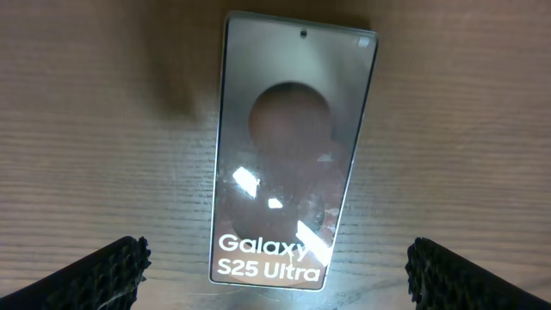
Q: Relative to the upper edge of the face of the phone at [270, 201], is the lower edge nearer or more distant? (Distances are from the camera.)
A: More distant.
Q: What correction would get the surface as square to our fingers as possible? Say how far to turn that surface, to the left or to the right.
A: Turn it left by 2°.
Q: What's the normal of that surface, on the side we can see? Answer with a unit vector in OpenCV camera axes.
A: (0.03, 0.32, -0.95)
